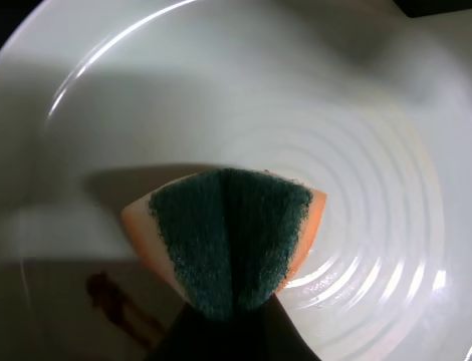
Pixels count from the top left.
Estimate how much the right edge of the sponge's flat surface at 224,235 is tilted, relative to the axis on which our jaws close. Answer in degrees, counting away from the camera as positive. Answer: 0
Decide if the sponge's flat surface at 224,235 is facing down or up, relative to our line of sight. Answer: up
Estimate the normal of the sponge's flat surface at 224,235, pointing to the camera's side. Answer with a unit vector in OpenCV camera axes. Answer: (0.02, -0.42, -0.91)
